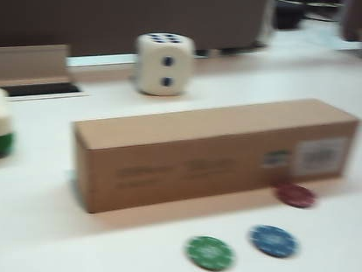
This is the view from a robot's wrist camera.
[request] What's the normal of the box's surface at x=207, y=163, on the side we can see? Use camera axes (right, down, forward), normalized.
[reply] (0.44, 0.39, -0.81)
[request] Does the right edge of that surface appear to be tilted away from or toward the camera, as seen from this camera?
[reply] Away from the camera
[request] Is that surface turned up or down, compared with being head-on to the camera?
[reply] Down
